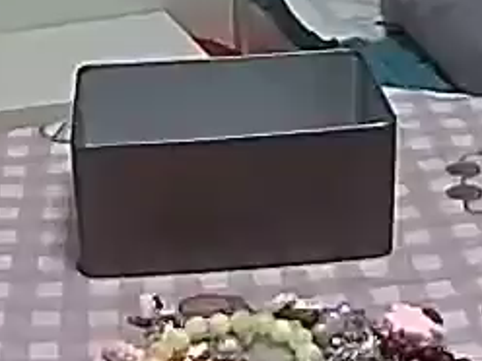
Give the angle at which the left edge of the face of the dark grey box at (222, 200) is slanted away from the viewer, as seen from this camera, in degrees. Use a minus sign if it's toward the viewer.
-6

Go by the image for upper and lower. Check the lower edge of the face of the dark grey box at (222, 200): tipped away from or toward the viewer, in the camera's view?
Away from the viewer

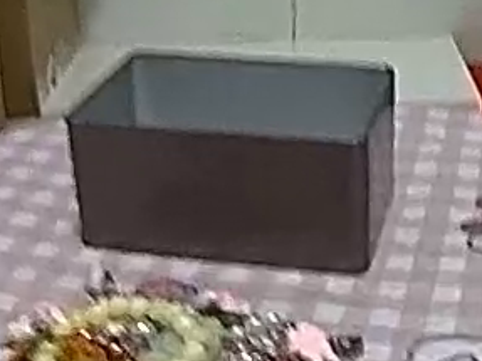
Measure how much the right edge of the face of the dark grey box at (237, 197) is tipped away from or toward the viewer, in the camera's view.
Toward the viewer by 17°

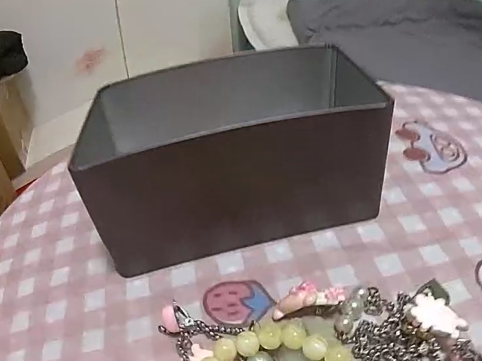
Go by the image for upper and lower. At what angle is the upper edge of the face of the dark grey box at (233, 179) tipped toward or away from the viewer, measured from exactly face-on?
Toward the viewer by 35°

